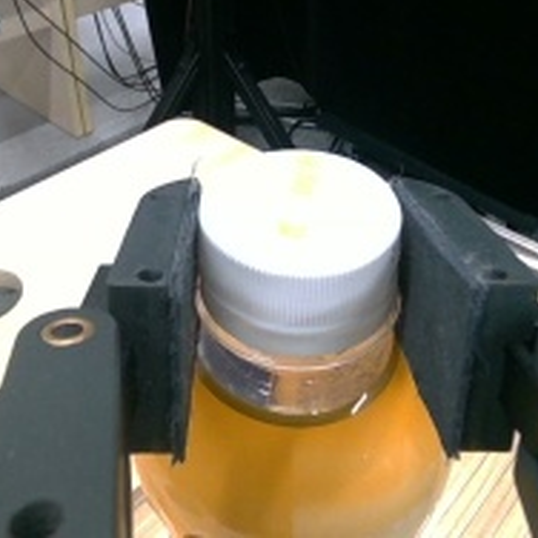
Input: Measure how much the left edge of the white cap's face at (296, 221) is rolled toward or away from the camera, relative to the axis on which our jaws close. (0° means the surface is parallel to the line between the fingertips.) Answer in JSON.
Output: {"direction": "toward", "degrees": 1}
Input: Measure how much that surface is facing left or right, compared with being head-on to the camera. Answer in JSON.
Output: {"direction": "right", "degrees": 7}
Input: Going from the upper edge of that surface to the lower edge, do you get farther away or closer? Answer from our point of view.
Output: closer
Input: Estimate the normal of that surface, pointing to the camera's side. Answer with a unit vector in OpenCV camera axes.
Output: (0.05, -0.73, -0.68)
